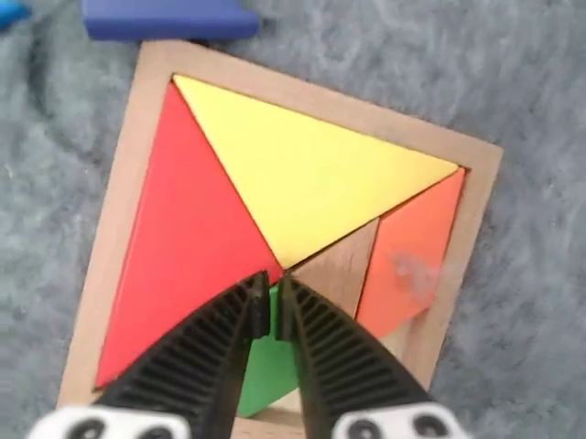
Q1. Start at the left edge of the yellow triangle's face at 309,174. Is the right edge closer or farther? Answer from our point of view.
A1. Farther

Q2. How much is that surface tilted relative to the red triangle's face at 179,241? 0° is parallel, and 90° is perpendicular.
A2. 1 deg

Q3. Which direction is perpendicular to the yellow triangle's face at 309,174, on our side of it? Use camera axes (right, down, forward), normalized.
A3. (0.18, 0.12, -0.98)

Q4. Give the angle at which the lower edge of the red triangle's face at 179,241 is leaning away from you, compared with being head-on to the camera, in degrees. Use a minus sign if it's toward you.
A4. 9

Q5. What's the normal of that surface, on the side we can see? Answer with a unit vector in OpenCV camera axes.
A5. (0.19, 0.11, -0.97)

